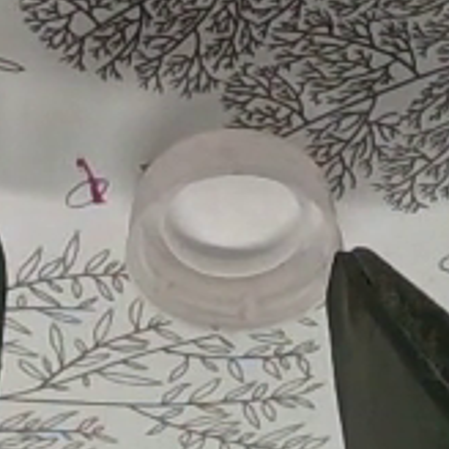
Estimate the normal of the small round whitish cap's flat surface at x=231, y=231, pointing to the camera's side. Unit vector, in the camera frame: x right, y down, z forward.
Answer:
(0.00, 0.65, -0.76)
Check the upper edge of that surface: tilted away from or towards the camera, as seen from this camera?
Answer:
Towards the camera
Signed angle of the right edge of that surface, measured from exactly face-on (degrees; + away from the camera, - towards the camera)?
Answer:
0
